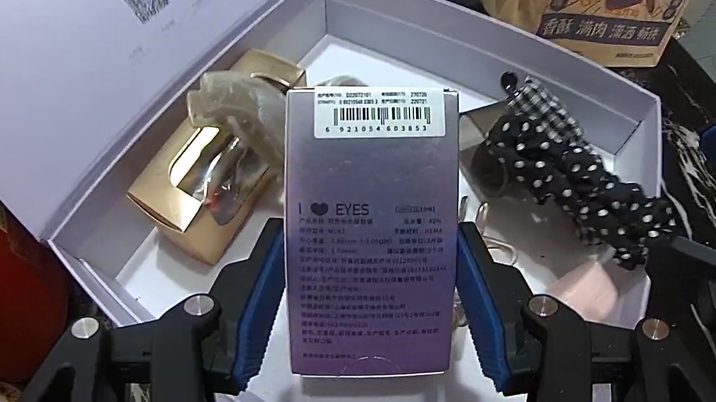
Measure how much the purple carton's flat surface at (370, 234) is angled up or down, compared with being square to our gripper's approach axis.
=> 23 degrees up
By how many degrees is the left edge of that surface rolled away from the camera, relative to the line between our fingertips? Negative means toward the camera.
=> -2
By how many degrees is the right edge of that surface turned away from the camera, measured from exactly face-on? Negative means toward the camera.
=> 3
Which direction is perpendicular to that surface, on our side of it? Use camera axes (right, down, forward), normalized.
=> [0.03, 0.05, -1.00]
